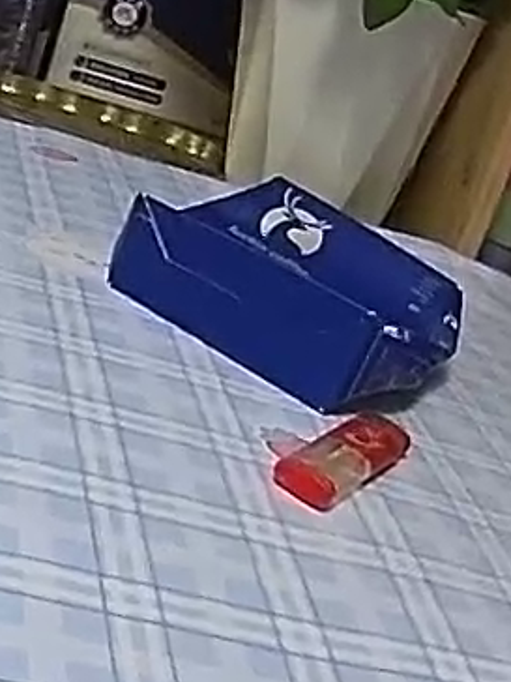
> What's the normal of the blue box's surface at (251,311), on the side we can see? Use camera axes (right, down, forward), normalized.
[-0.32, 0.01, -0.95]
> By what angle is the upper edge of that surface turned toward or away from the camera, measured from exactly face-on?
away from the camera by 1°
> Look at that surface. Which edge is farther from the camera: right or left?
the left edge
